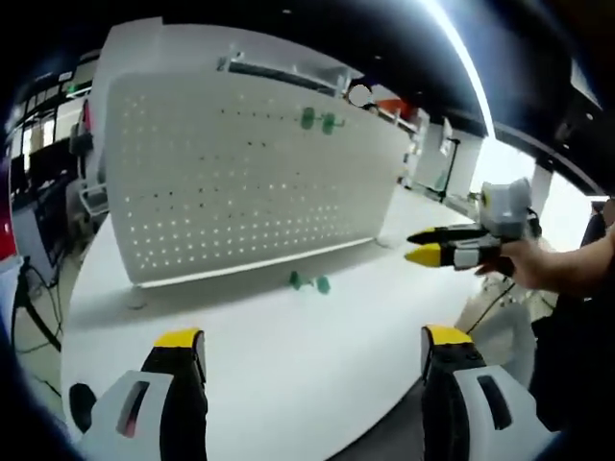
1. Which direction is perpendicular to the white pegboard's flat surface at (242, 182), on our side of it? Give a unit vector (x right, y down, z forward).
(0.55, 0.46, -0.70)
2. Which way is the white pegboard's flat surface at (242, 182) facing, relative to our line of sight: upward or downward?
downward
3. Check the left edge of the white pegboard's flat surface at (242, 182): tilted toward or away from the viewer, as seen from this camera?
toward the viewer
